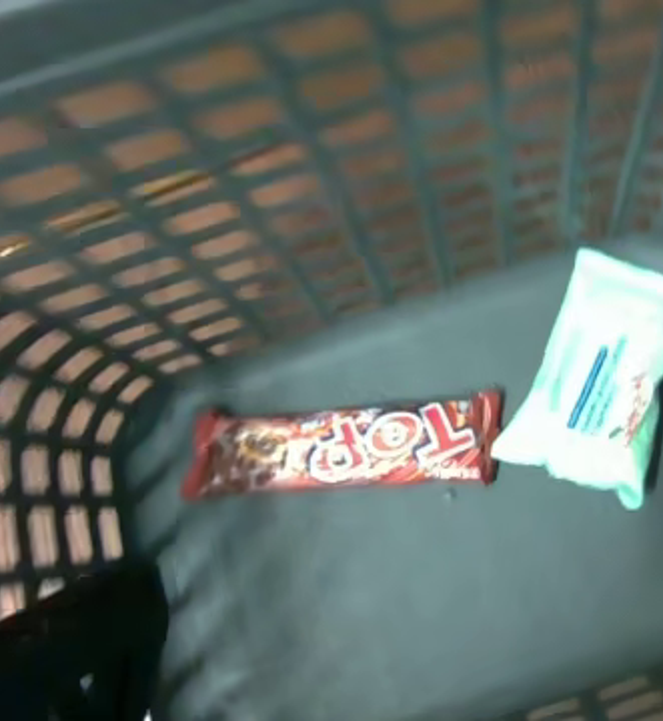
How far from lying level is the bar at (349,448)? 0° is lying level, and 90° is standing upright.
1 degree.

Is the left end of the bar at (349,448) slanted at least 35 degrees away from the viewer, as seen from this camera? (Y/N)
N

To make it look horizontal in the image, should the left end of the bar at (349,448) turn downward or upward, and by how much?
Turn it 4 degrees up.

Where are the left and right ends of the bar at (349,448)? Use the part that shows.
(180,460) and (505,437)

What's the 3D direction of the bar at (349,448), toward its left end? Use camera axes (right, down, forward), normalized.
(-0.96, 0.08, 0.27)

